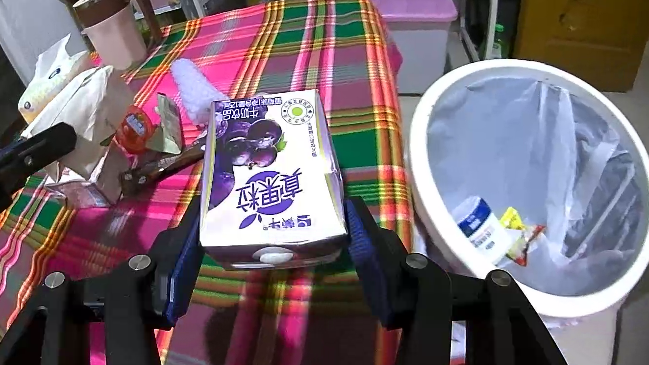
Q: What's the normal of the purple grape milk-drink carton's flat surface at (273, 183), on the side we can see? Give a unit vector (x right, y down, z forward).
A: x=0.08, y=-0.49, z=-0.87
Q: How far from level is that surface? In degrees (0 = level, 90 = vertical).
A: 13°
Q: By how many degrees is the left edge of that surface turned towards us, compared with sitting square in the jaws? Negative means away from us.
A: -3
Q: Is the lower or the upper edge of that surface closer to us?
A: lower
